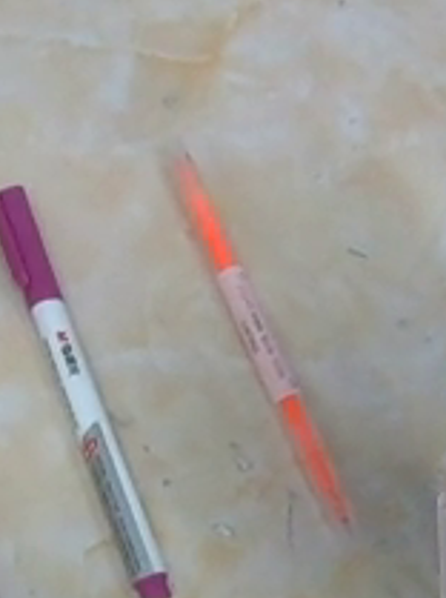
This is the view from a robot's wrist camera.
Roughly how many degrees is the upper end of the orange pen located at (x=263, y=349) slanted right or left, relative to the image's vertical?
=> Left by 25°.
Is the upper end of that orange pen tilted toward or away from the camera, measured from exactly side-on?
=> Away.
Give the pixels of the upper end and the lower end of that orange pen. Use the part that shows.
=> (x=174, y=156) and (x=346, y=528)
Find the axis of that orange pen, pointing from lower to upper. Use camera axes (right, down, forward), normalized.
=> [-0.37, -0.84, 0.38]
